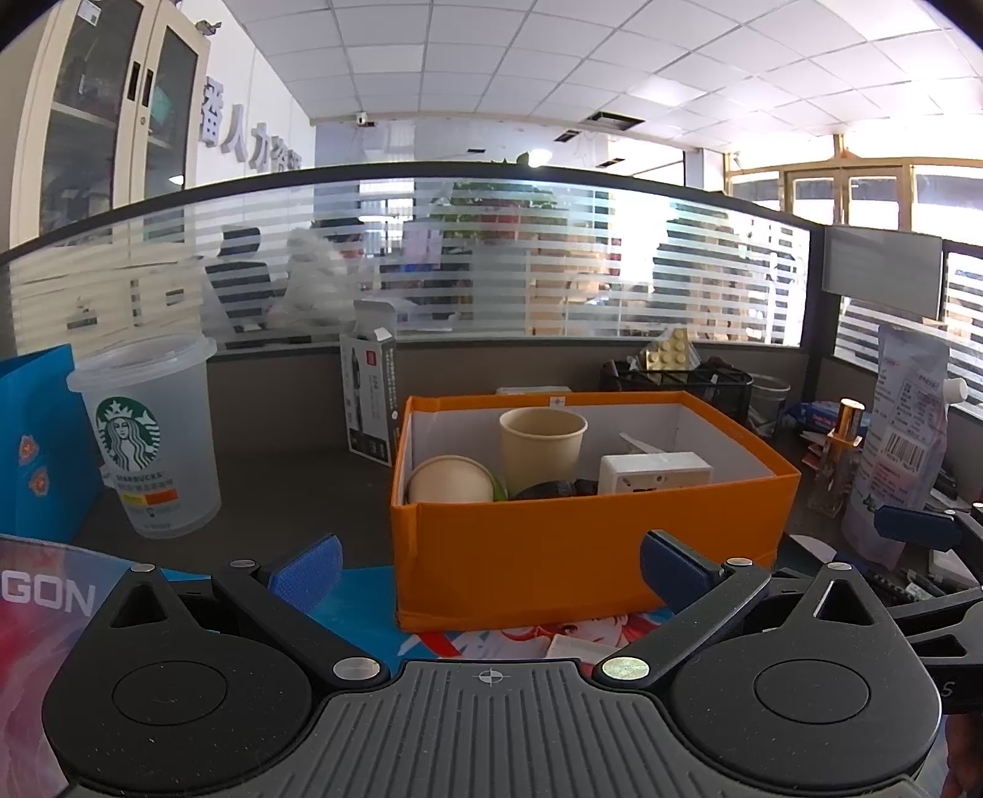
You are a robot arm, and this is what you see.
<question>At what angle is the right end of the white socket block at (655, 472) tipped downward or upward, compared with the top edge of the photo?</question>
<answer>4 degrees upward</answer>
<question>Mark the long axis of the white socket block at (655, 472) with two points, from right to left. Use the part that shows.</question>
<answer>(712, 467) and (597, 475)</answer>
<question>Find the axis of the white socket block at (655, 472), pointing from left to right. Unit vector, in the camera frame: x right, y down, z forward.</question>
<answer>x=1.00, y=-0.03, z=0.03</answer>
